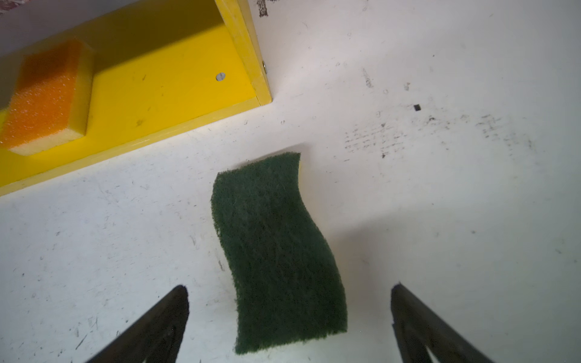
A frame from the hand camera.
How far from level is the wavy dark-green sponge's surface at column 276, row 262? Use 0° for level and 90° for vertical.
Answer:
1°
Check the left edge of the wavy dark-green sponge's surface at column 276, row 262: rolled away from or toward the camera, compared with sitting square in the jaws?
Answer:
Away from the camera
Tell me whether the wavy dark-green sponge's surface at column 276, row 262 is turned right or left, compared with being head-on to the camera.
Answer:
Left
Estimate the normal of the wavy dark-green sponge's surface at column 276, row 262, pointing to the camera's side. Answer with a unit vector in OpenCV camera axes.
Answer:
[-0.19, -0.29, -0.94]
